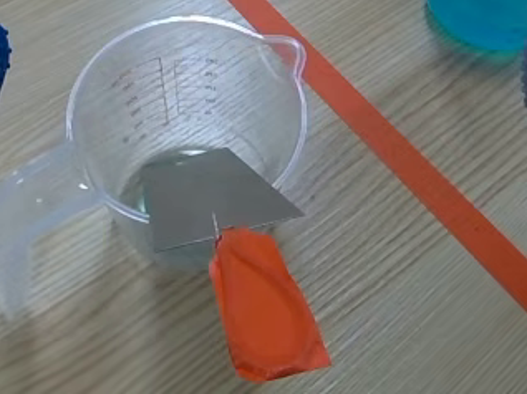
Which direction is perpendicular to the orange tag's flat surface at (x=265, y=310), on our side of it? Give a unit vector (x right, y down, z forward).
(-0.12, -0.84, -0.53)
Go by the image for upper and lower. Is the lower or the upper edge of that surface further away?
Upper
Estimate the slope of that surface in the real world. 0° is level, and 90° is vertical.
35°
